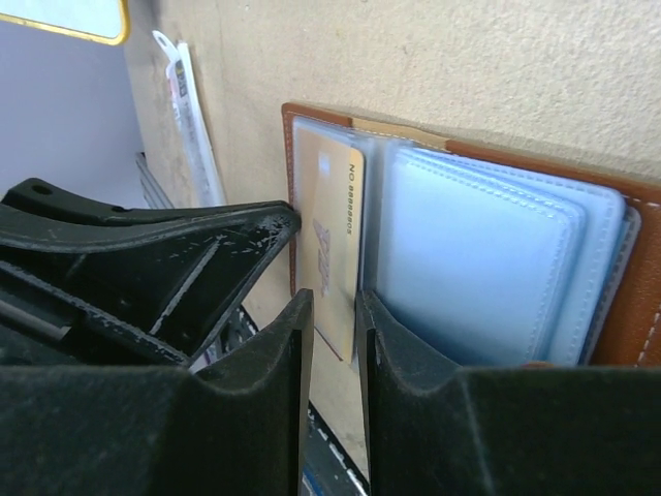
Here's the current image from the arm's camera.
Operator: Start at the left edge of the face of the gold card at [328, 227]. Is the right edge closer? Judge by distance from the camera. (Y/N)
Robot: Y
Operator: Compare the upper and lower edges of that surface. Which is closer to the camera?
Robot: Upper.
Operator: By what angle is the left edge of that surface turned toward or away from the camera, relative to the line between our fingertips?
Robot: Away by 61°.
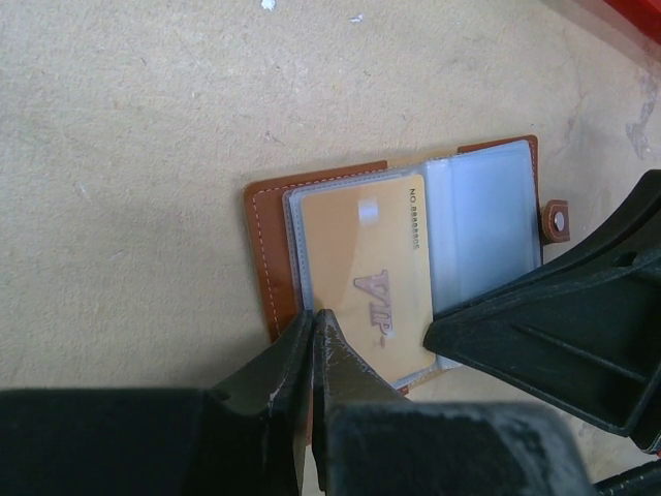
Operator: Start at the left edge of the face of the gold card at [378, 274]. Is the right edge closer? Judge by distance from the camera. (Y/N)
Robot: N
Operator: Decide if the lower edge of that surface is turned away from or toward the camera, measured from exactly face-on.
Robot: Away.
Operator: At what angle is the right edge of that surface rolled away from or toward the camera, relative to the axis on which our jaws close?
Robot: Away by 26°.
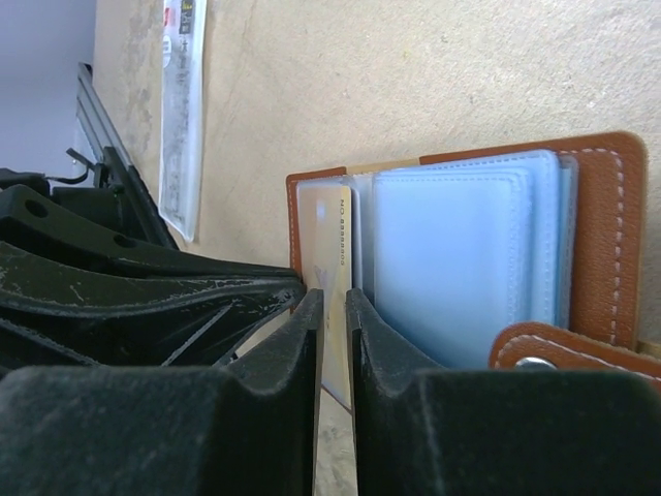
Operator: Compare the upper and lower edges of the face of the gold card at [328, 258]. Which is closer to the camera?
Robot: Upper.
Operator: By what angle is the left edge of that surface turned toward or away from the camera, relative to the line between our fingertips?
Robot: Away by 63°.
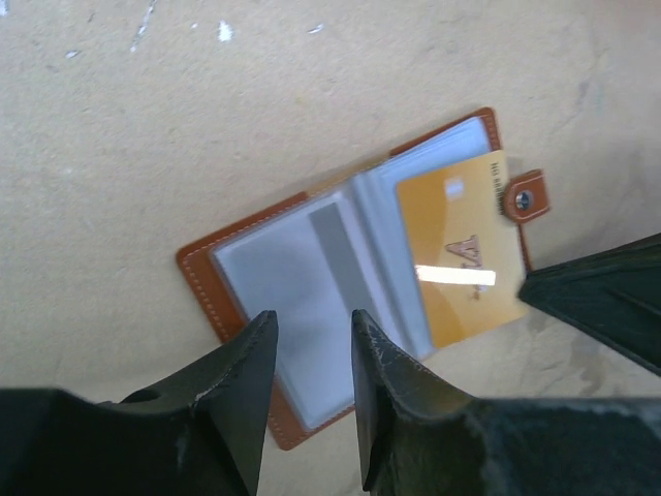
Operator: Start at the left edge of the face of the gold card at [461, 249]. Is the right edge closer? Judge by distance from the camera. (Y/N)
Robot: N
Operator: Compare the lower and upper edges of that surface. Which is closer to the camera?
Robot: Upper.
